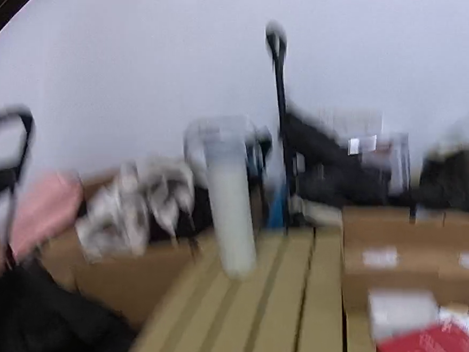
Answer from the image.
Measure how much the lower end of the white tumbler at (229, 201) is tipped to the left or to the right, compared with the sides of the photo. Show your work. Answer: Ends: lower (242, 277); upper (222, 125)
Result: 7 degrees right
